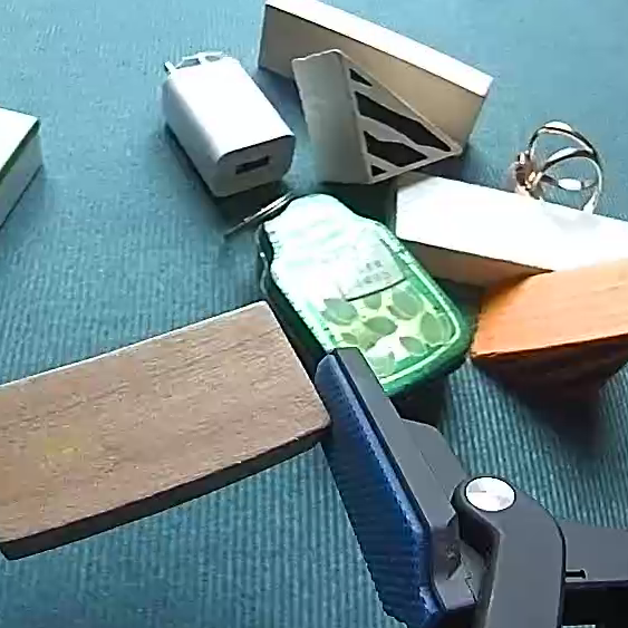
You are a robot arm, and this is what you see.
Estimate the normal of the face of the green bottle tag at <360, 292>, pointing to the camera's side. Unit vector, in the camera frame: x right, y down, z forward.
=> x=0.20, y=-0.55, z=-0.81
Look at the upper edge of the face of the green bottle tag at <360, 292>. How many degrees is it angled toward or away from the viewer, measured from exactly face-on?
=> 36° away from the viewer
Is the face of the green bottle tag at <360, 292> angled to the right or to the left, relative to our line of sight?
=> to the right
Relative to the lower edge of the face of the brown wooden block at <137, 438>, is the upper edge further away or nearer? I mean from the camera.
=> further away
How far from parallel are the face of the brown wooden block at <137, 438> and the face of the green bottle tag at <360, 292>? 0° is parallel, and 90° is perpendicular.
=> 3°
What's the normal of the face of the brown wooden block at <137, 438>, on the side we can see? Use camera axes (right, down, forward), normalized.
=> x=0.17, y=-0.59, z=-0.79
